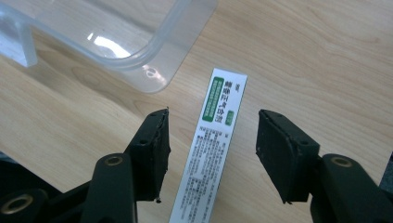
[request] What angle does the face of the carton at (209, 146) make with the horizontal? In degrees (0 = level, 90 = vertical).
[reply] 1 degree
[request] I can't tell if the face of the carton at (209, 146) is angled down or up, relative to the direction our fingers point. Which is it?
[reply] Up
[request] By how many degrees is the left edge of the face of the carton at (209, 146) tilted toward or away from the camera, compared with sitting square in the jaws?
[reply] 3 degrees away
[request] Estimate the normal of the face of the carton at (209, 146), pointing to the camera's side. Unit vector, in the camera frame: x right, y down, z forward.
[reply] x=-0.05, y=-0.18, z=-0.98
